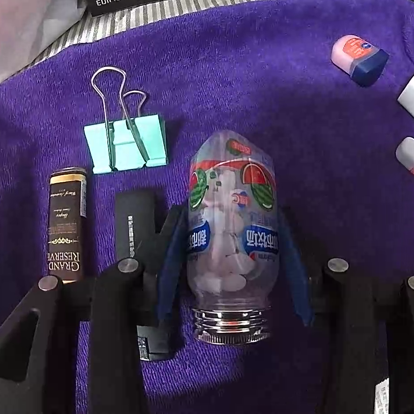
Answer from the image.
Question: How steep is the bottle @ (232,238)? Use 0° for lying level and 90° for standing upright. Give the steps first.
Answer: Ends: upper (230,130); lower (235,344)
Axis, lower to upper (right, down, forward): x=0.00, y=-0.98, z=0.19
Up: x=-0.06, y=-0.28, z=-0.96
Result: 5°

